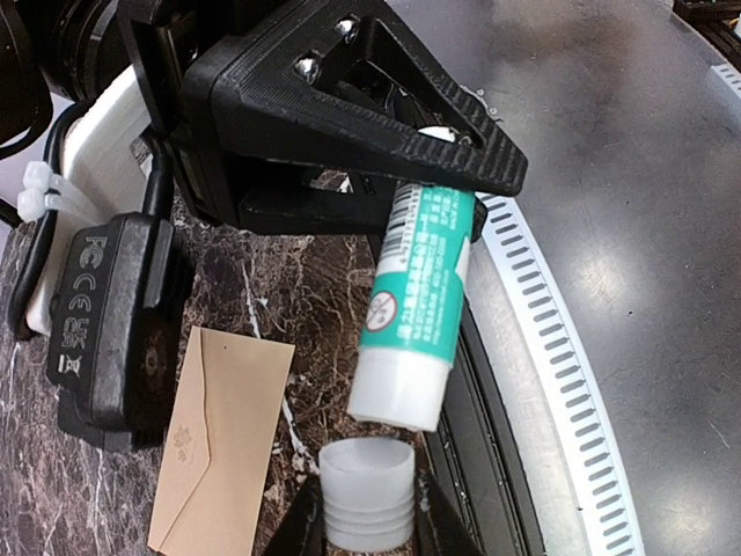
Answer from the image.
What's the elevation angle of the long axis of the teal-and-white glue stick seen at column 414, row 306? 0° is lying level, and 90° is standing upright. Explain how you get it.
Ends: upper column 434, row 185; lower column 390, row 427
Axis, lower to upper (right, down, forward): [0.21, -0.92, 0.34]
Up: [-0.26, -0.38, -0.89]
Result: 1°
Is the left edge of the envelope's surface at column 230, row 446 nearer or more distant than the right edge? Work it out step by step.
Normal (right, down, forward): [-0.24, -0.37, -0.89]
Result: More distant
